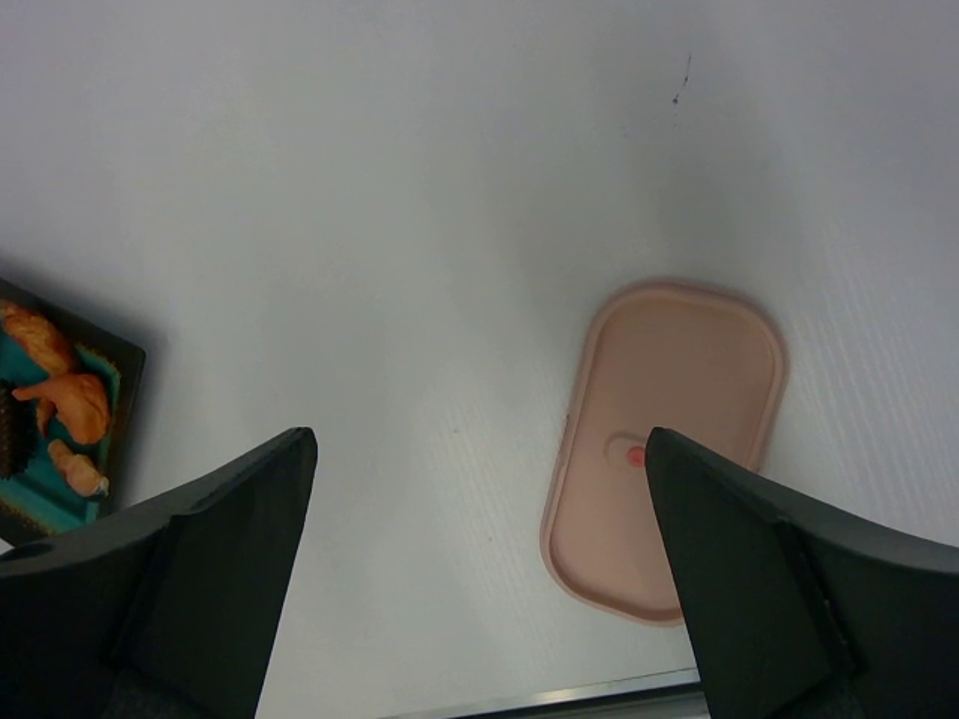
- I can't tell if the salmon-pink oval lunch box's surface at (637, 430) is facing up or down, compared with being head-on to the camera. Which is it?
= down
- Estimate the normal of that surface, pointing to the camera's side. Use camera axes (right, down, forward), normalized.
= (-0.32, 0.11, -0.94)
